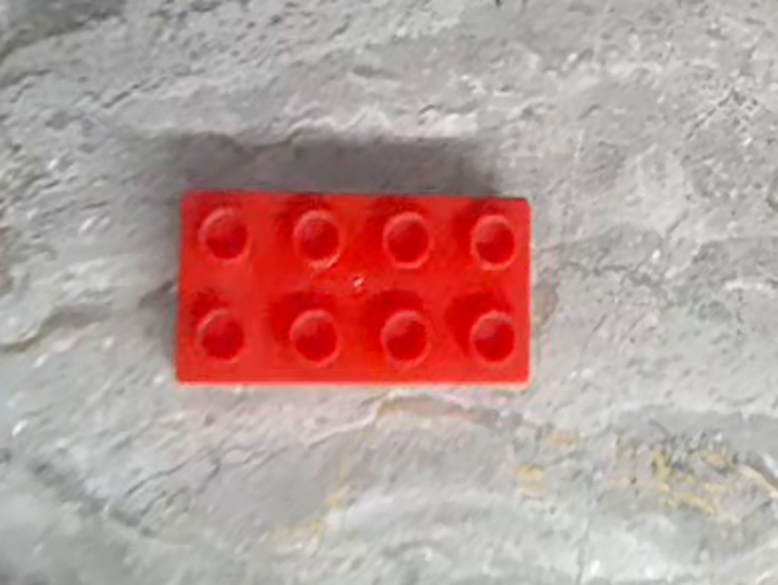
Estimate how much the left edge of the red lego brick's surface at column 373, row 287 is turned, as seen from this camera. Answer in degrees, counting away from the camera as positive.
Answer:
-6
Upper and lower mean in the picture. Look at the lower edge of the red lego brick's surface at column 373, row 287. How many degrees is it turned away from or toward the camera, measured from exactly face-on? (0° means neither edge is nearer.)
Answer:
Toward by 3°
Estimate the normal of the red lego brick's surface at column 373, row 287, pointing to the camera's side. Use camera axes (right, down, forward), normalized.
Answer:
x=0.11, y=-0.05, z=-0.99
